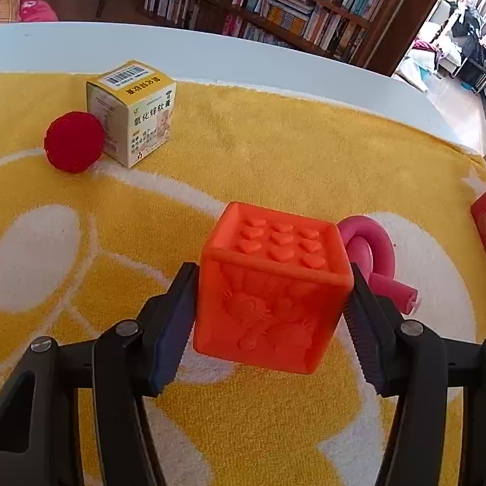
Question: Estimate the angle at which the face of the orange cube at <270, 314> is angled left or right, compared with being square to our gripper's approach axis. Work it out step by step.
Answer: Normal (right, down, forward): (-0.12, 0.39, -0.91)
Fingers: (0.07, -0.43, 0.90)
Result: 3 deg left

